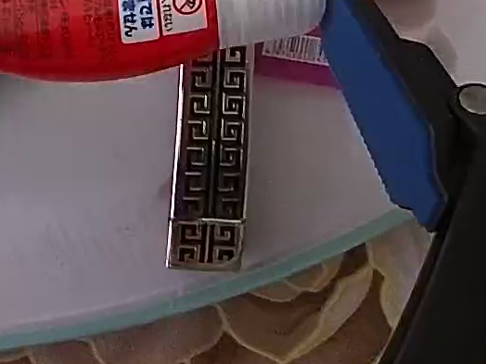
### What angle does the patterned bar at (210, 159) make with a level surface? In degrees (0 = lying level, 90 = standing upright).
9°

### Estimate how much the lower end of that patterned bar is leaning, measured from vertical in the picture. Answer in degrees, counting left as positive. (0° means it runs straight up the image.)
4

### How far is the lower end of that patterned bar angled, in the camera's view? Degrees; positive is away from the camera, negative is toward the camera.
6

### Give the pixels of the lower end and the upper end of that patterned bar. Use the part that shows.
(201, 269) and (217, 46)

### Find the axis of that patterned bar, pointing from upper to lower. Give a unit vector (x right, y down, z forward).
[-0.05, 0.99, 0.14]

